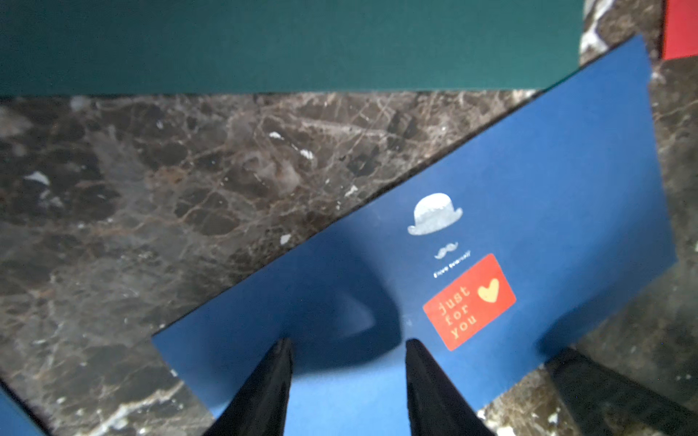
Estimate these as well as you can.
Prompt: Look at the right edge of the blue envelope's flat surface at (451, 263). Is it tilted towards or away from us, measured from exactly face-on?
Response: away from us

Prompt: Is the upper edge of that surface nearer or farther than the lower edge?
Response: nearer

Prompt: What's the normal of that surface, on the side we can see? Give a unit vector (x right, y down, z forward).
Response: x=0.18, y=0.18, z=-0.97

